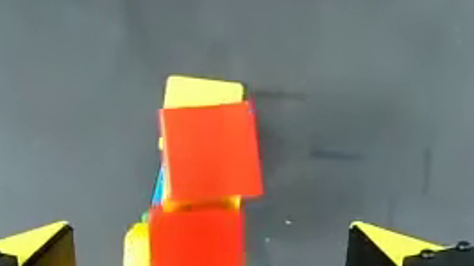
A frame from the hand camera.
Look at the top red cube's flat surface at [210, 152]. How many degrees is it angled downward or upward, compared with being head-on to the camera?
2 deg upward.
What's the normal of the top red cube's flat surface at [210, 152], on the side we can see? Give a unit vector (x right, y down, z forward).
(0.08, -0.08, -0.99)
